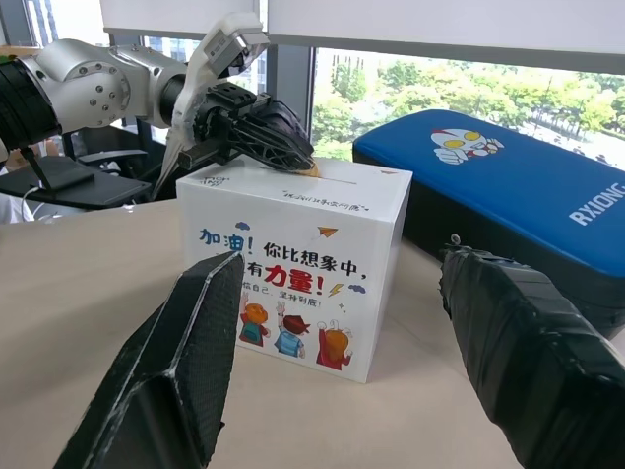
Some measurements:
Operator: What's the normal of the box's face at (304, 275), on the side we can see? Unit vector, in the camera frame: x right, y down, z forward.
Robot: (-0.33, 0.35, -0.88)
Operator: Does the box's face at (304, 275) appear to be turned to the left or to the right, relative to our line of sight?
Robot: to the left
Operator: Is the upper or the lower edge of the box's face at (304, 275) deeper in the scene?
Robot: the lower edge
